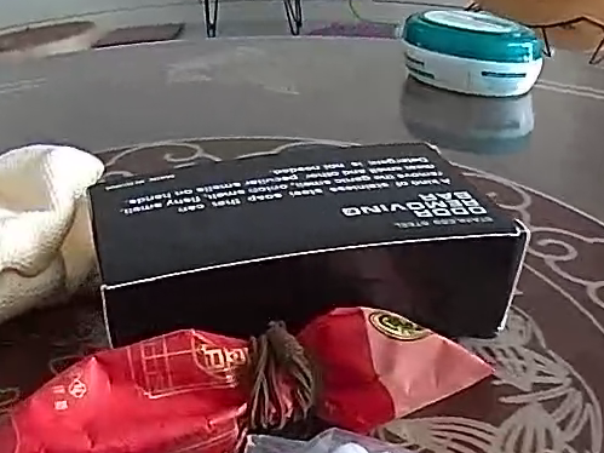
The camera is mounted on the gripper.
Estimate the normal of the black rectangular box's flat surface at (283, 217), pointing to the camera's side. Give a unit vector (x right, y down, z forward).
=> (0.00, -0.87, -0.49)
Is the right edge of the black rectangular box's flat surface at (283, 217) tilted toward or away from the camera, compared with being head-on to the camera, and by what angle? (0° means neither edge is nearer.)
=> 3 degrees toward
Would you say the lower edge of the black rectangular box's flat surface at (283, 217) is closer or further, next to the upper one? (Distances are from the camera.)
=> closer
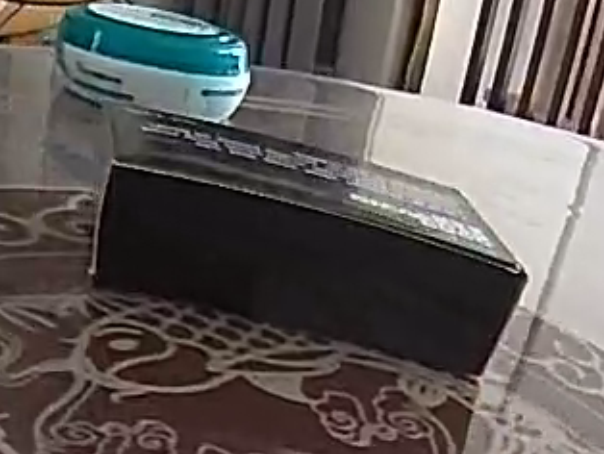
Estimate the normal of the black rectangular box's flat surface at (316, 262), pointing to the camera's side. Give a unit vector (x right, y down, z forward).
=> (0.13, 0.37, -0.92)
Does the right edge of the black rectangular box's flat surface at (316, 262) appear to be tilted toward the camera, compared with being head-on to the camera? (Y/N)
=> N
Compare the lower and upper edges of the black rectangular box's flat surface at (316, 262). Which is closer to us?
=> upper
